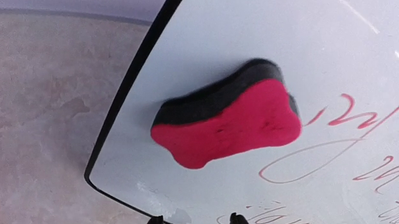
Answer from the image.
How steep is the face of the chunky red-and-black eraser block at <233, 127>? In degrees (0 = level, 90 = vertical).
80°
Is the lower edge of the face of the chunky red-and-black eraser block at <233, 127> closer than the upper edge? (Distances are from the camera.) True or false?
False
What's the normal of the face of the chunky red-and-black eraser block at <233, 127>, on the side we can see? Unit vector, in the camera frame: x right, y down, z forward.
(-0.18, 0.64, -0.75)
